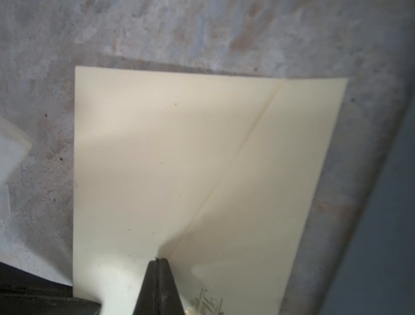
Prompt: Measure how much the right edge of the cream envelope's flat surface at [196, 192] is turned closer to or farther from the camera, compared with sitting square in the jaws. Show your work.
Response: Normal (right, down, forward): x=-0.14, y=0.07, z=-0.99
Line between the fingertips: x=0.95, y=0.01, z=0.30
Result: Closer by 25 deg.

